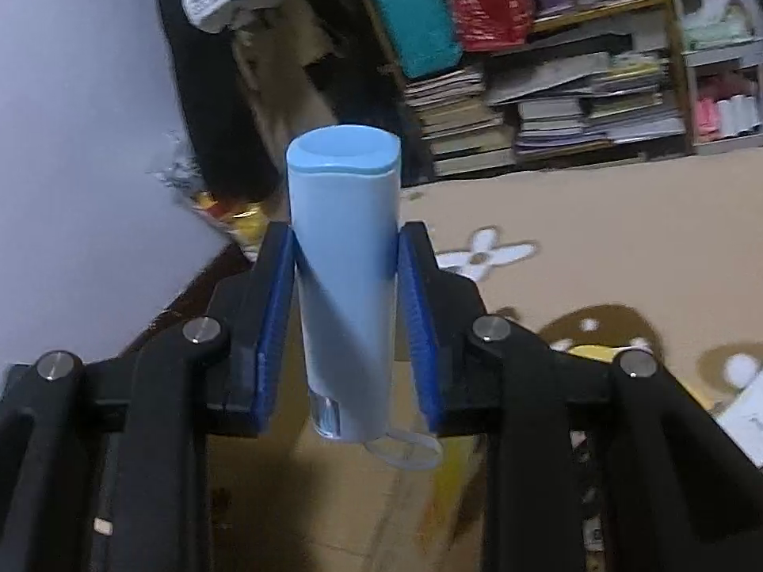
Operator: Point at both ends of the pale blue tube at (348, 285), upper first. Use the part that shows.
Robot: (346, 125) and (349, 442)
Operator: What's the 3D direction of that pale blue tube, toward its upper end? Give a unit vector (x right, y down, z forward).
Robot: [0.01, -0.88, -0.47]
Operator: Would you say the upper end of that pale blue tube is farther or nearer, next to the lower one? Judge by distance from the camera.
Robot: nearer
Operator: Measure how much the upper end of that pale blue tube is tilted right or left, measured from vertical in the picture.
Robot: 1° left
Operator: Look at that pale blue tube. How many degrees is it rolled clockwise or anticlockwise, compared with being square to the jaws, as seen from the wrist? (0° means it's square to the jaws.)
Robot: 1° anticlockwise
